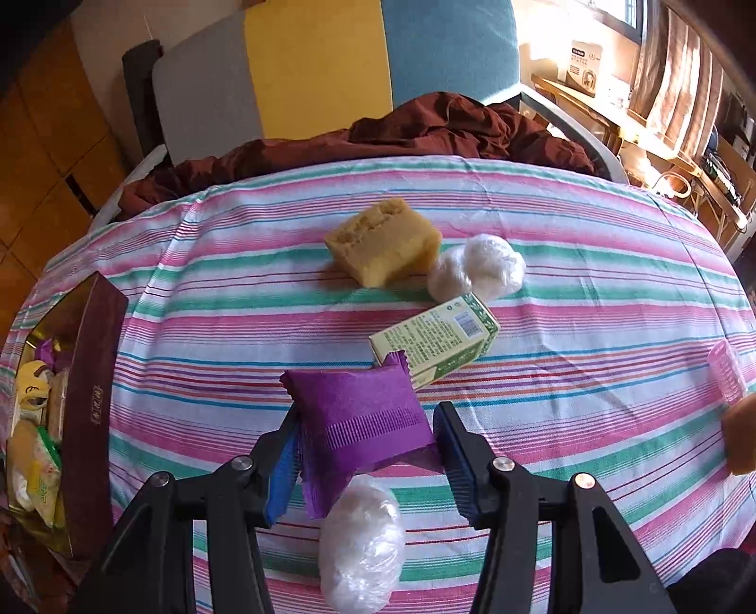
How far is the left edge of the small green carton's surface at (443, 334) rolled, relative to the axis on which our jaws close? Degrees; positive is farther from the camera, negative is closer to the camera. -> 5
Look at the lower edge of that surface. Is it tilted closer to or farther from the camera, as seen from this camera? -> closer
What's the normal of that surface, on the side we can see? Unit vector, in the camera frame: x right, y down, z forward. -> [-0.06, -0.57, -0.82]
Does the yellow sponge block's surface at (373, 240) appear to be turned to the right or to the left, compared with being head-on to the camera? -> left
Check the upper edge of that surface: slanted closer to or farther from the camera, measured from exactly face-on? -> farther
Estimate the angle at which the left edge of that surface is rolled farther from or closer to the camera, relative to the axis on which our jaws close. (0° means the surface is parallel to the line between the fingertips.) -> farther by 15°
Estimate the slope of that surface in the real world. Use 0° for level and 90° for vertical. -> 10°
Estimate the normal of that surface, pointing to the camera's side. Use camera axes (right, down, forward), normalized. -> [-0.24, -0.50, -0.83]
